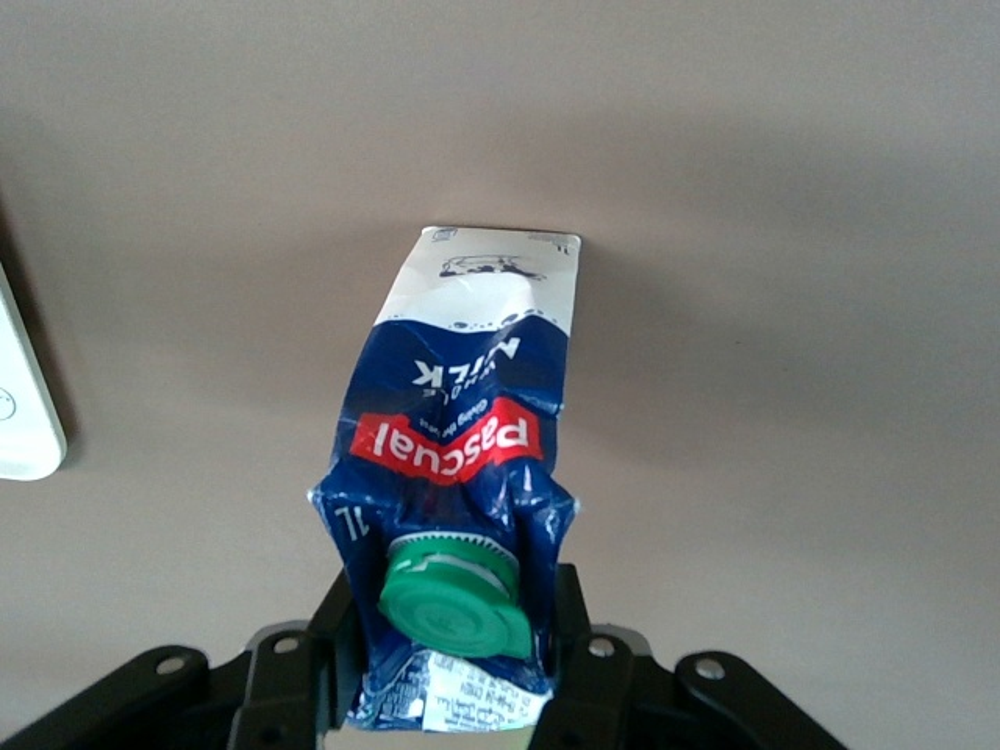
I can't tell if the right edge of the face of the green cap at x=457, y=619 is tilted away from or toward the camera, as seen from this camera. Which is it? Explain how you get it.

Normal (right, down, forward): x=-0.14, y=0.54, z=-0.83
Result: Toward the camera

